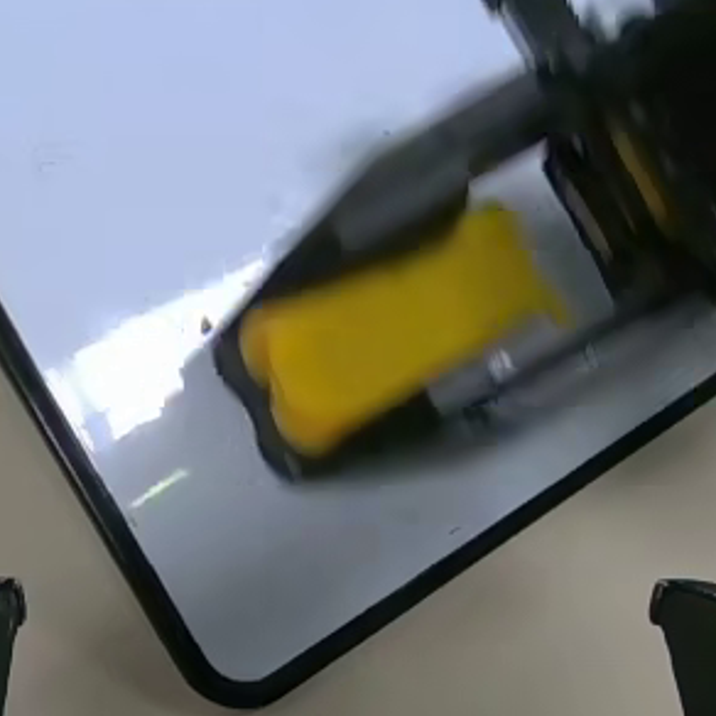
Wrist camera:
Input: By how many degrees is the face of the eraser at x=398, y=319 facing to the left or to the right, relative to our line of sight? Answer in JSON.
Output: {"direction": "right", "degrees": 15}
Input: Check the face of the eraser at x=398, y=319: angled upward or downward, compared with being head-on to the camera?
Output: Up.
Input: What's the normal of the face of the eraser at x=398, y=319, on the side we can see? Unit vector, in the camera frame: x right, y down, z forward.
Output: (0.19, -0.38, -0.91)
